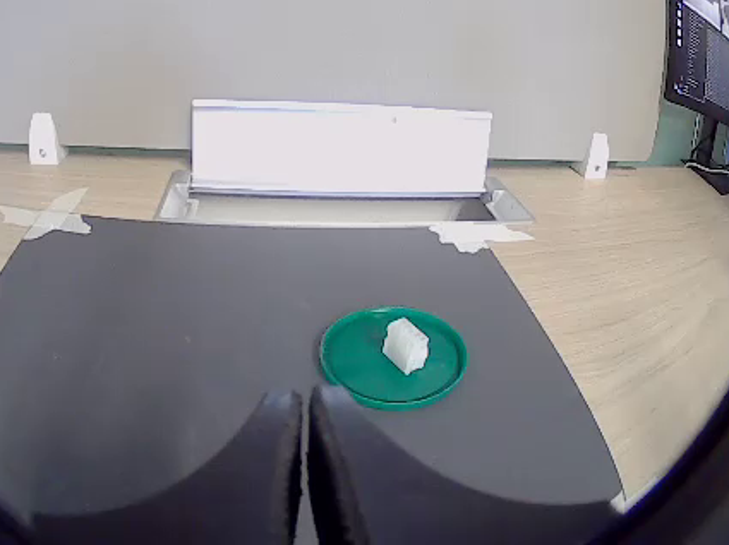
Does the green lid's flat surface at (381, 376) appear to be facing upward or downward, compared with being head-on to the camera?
up
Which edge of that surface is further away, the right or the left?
right
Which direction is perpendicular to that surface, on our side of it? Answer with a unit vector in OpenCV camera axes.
x=0.09, y=-0.81, z=-0.57
